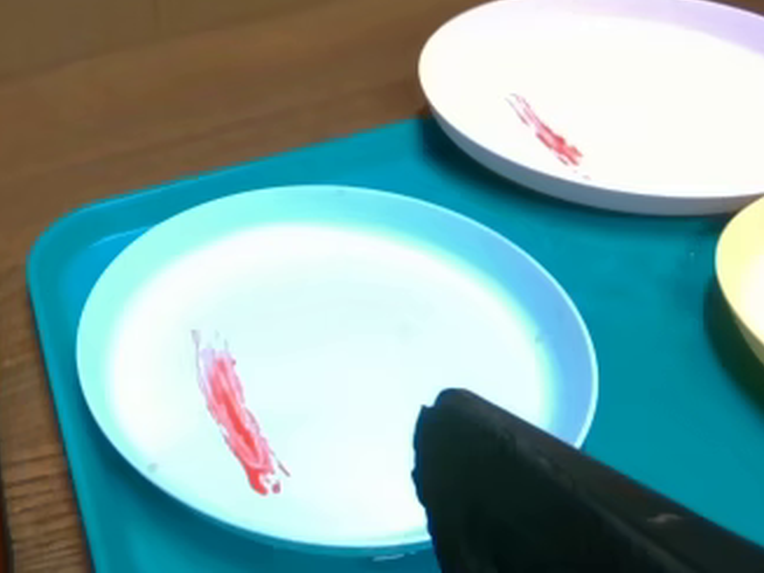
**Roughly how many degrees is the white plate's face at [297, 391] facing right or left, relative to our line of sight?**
0°

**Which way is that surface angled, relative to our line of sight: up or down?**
up

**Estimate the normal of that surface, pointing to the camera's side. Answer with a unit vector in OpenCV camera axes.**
x=0.05, y=-0.73, z=-0.68

